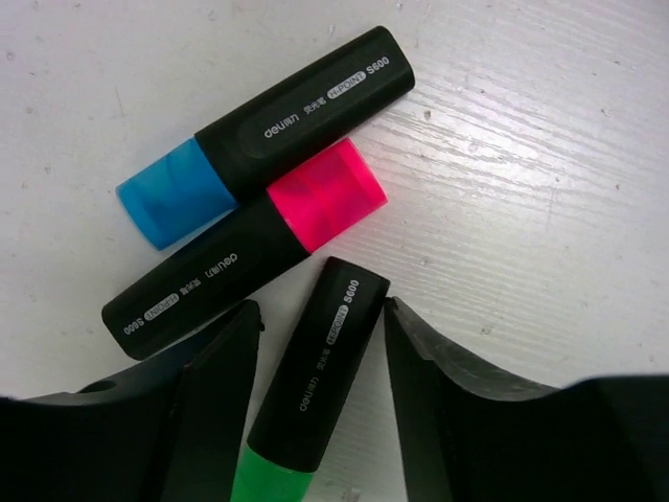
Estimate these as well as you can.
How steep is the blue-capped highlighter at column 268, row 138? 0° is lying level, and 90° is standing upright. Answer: 2°
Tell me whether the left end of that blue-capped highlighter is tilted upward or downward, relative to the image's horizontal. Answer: down
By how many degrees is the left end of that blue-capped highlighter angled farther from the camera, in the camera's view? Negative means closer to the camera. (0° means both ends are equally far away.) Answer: -1
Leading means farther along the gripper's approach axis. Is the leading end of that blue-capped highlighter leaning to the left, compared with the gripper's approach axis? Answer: no
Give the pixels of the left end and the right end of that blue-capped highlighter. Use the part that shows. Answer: column 136, row 225 and column 402, row 50
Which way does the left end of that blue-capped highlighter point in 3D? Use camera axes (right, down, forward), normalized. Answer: [-0.83, 0.55, -0.01]
